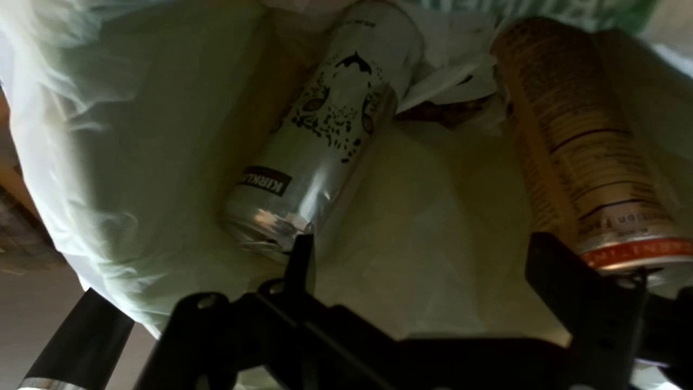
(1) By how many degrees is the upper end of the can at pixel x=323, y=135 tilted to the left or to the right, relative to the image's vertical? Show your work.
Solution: Ends: upper x=404, y=13; lower x=247, y=249
Result: 34 degrees right.
